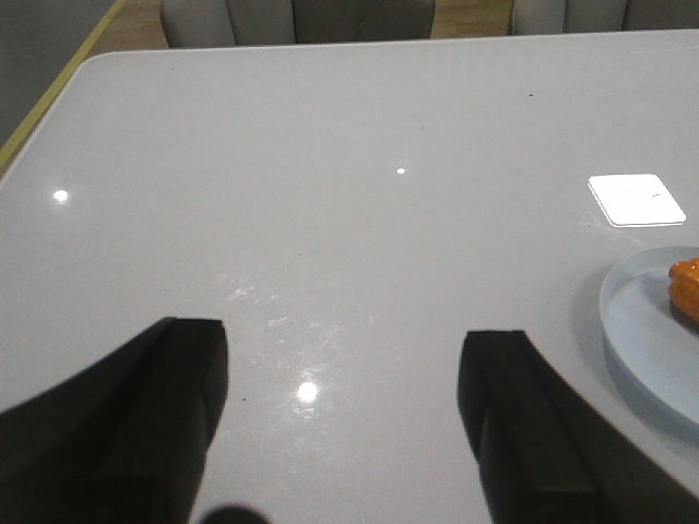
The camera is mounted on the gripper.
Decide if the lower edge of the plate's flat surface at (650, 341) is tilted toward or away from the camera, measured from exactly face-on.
Toward

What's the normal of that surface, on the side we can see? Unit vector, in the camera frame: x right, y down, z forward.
(-0.04, -0.69, -0.72)

